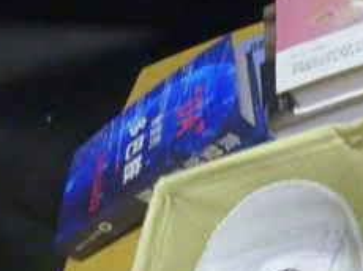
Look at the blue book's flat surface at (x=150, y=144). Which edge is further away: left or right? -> Left
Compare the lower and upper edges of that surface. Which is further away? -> Upper
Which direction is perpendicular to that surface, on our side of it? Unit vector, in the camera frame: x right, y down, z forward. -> x=-0.71, y=-0.53, z=-0.47
